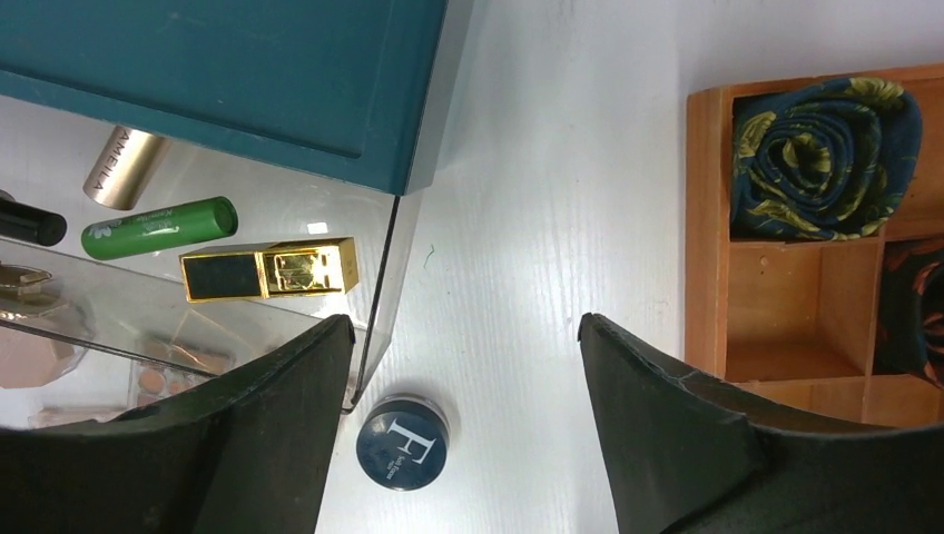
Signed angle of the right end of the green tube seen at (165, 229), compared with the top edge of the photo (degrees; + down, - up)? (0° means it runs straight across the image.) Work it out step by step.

Ends: right (236, 214); left (83, 246)
Result: -12

